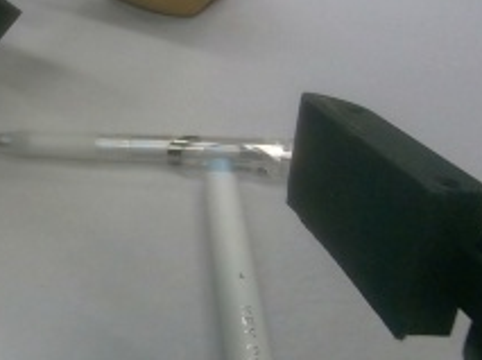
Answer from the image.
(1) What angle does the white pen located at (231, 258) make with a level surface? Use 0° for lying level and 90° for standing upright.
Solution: 1°
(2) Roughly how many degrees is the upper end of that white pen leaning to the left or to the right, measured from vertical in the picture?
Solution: Left by 9°
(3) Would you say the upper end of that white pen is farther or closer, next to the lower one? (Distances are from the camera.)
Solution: Farther
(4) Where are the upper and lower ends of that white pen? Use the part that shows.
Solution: (217, 168) and (247, 359)
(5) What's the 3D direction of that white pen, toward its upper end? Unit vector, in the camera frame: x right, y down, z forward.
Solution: [-0.13, -0.76, 0.64]
